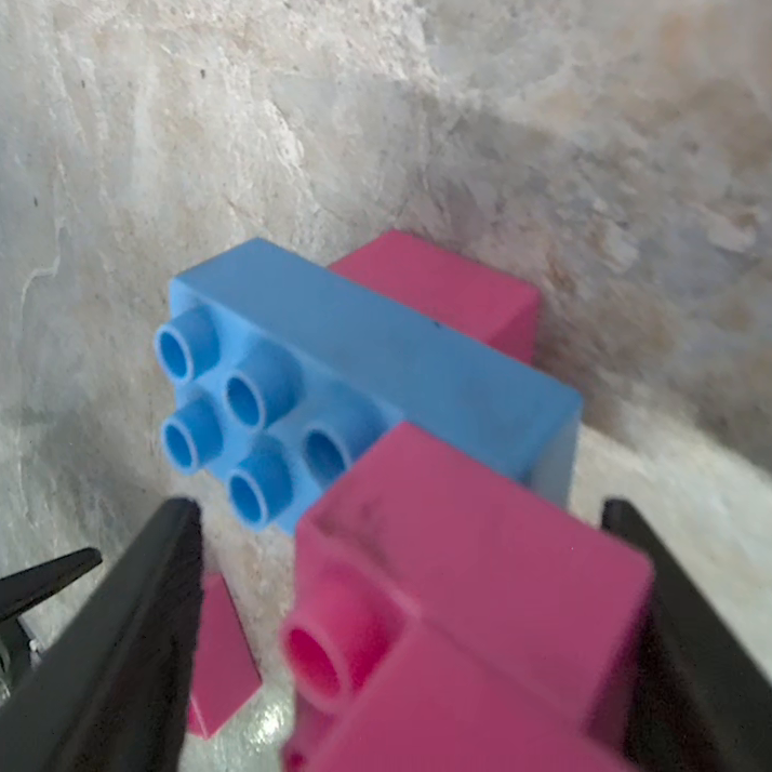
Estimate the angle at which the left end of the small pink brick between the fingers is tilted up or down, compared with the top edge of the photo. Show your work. Ends: left (x=341, y=240); right (x=542, y=332)
Result: Up by 24 degrees
